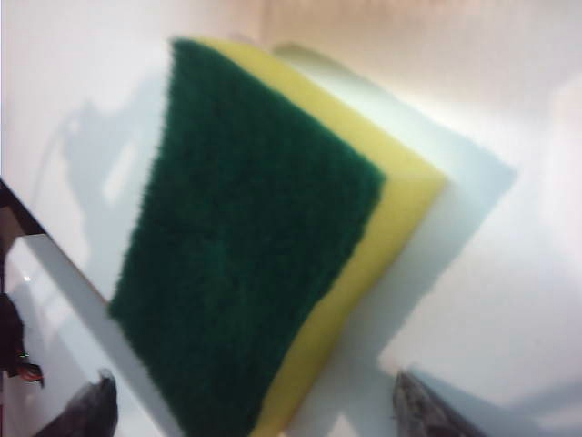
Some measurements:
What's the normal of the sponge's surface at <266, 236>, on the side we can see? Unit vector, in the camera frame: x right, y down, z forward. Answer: [-0.69, 0.10, -0.71]
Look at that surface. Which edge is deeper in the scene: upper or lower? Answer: The lower edge.
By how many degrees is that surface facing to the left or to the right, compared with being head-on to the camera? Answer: To the left by 48°.
